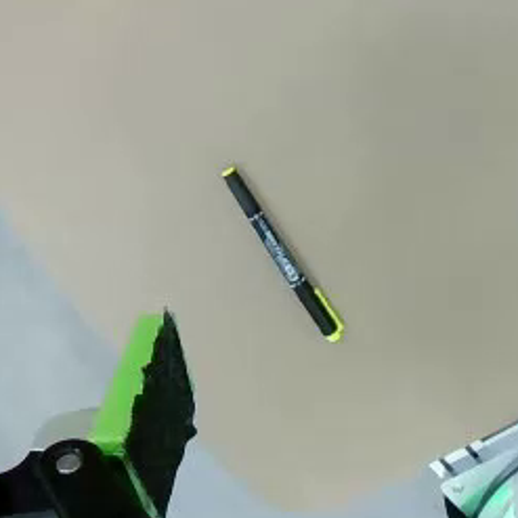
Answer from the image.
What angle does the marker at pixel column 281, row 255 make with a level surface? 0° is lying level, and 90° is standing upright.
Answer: 0 degrees
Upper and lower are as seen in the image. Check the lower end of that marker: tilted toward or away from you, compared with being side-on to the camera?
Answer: Away
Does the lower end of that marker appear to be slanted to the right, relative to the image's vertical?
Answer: Yes
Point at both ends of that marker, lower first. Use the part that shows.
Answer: column 339, row 339 and column 225, row 170
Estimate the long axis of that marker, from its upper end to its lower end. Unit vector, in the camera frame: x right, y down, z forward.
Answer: x=0.54, y=0.81, z=0.23
